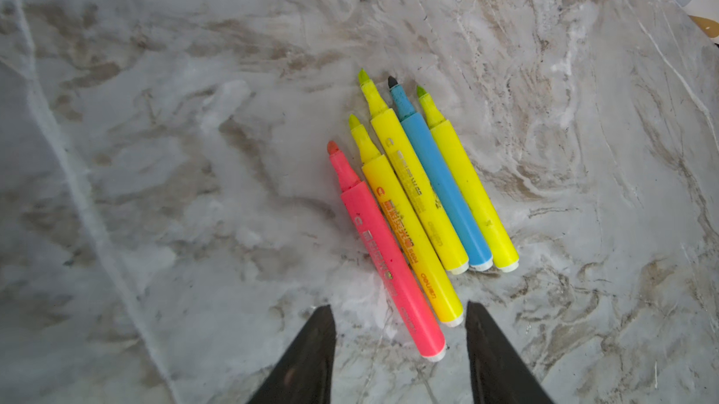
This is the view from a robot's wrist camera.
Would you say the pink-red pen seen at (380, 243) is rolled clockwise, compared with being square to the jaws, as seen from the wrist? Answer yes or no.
No.
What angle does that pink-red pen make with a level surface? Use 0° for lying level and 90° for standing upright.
2°.
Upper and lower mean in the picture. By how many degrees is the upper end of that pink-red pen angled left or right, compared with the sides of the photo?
Left by 27°.
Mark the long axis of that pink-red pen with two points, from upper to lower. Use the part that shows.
(328, 142) and (439, 360)
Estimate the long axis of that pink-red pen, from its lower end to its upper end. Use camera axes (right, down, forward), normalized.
(-0.49, -0.87, -0.06)
